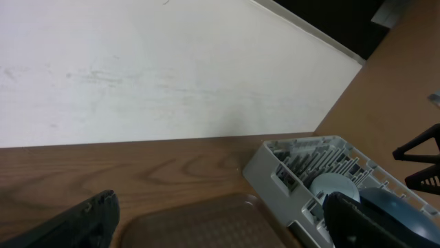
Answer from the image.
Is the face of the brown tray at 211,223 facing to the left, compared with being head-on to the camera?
No.
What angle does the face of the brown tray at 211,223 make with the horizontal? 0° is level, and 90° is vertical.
2 degrees.
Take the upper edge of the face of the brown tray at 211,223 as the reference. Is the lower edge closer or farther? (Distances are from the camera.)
Closer.
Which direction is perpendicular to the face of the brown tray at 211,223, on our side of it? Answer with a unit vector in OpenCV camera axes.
x=0.41, y=-0.79, z=-0.46
